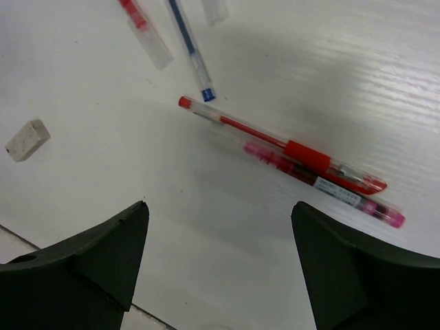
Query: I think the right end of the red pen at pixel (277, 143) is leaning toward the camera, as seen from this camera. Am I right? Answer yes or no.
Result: Yes.
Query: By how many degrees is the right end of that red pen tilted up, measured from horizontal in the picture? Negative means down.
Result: -25
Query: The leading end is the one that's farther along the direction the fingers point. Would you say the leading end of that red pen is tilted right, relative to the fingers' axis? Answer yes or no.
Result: No.
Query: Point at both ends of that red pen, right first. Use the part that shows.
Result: (383, 192) and (180, 98)
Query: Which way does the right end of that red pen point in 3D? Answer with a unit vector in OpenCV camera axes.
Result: (0.85, 0.44, -0.27)
